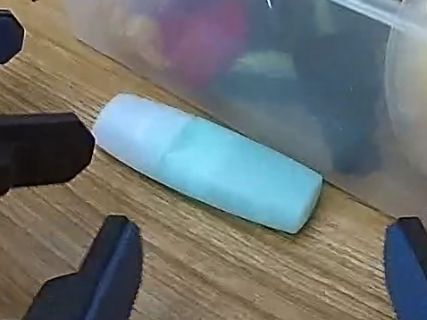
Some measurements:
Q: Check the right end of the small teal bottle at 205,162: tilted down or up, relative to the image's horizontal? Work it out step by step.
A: Ends: right 313,210; left 99,111
Result: Down
